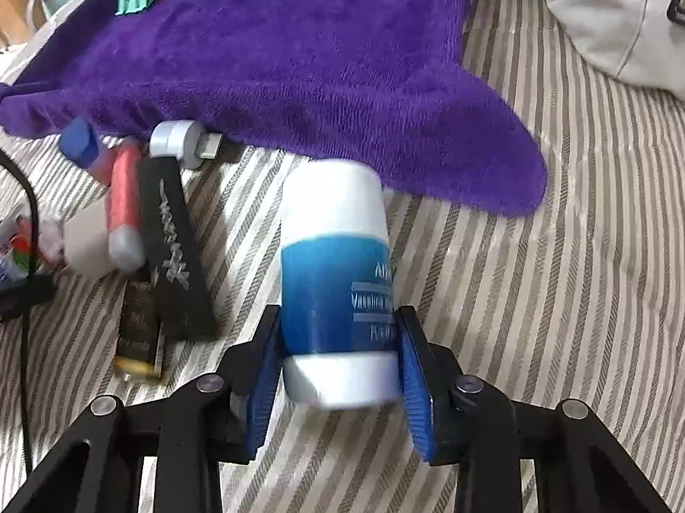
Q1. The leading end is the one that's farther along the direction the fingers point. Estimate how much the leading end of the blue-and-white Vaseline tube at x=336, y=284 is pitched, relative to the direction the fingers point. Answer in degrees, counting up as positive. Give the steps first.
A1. Ends: upper x=327, y=159; lower x=345, y=408
Axis, lower to upper (right, down, forward): (-0.08, -0.96, 0.26)
Fingers: (-0.01, -0.34, 0.94)
Result: 54

